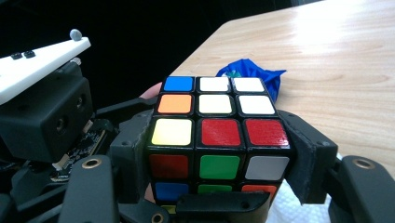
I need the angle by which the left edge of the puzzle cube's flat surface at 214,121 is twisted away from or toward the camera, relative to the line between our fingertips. Toward by 1 deg
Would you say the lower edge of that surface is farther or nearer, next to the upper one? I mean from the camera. Nearer
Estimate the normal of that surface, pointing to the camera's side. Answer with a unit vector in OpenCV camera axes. [0.03, -0.77, -0.64]
